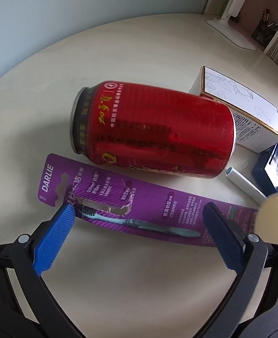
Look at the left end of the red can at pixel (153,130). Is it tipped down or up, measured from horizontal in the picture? up
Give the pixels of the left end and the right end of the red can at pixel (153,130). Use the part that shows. (70,118) and (234,148)
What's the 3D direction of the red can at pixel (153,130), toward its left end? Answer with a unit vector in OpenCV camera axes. [-0.99, -0.15, -0.07]
